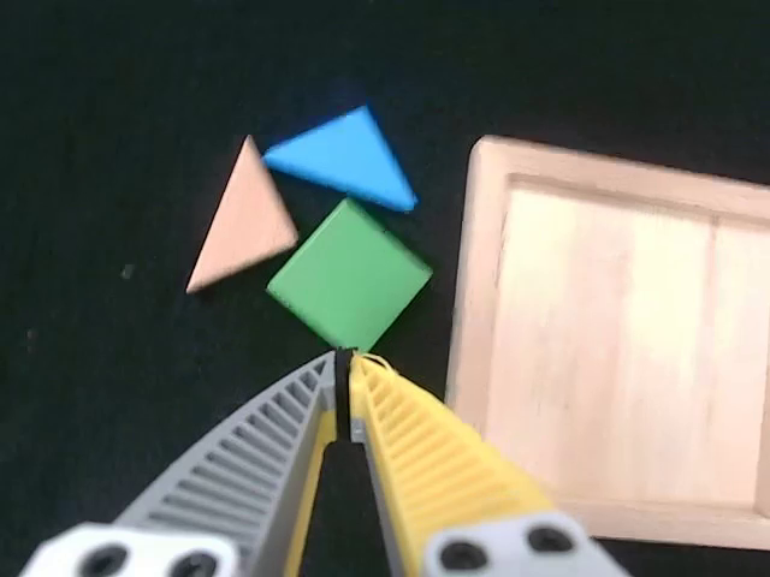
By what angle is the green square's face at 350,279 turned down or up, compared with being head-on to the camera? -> 2 degrees up.
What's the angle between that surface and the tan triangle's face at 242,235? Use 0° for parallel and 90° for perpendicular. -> 3 degrees.
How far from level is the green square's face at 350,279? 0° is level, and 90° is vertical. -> 2 degrees.
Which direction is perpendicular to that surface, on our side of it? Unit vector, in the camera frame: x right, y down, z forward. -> (0.16, -0.01, -0.99)
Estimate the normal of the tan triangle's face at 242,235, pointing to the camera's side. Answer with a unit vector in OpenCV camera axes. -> (0.18, 0.04, -0.98)
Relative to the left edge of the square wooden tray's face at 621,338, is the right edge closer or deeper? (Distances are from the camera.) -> Deeper.
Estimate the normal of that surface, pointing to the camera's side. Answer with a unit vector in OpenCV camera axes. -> (0.14, -0.02, -0.99)
